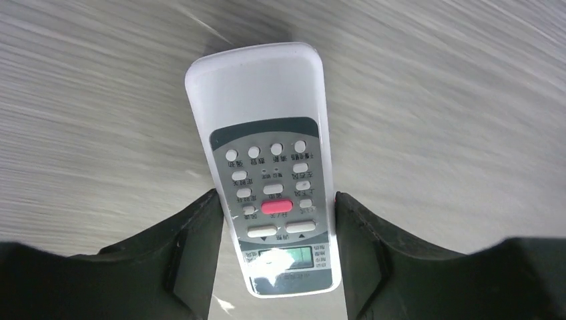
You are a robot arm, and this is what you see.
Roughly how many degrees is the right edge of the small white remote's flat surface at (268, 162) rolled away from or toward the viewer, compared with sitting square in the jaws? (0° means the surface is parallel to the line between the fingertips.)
0 deg
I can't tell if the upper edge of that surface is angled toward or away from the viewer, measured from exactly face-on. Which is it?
toward the viewer
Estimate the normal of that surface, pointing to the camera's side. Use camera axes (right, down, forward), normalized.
[0.00, 0.43, -0.90]
